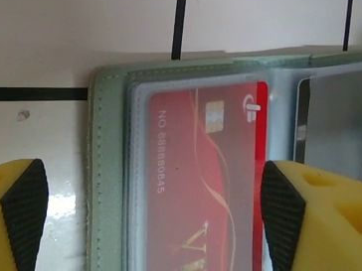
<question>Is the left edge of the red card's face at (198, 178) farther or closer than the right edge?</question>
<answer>Closer.</answer>
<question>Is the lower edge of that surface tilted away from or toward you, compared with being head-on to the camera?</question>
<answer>Away from me.</answer>
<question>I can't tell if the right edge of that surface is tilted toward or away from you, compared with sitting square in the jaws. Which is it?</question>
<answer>Away from me.</answer>
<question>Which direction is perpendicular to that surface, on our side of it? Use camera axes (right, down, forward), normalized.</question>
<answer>(0.58, 0.25, -0.78)</answer>
